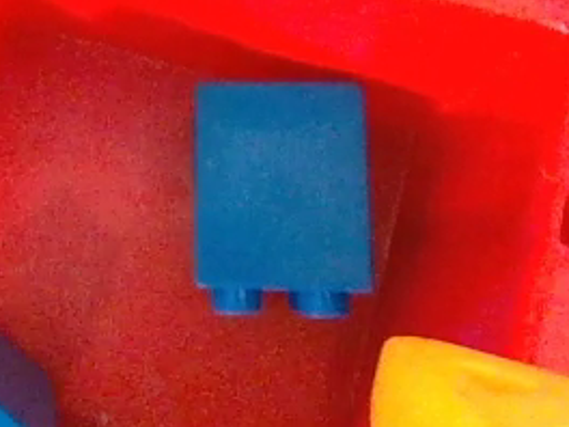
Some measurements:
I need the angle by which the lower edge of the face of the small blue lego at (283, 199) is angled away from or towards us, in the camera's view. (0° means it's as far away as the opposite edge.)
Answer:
towards by 5°
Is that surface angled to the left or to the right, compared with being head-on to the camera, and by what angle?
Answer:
right by 5°
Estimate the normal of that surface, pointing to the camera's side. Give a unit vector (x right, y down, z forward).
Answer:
x=0.08, y=-0.07, z=-0.99
